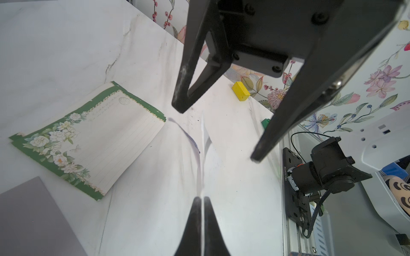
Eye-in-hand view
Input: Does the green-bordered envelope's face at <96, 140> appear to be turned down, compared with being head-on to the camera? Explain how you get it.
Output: Normal (right, down, forward): (0.45, -0.55, -0.71)
Result: no
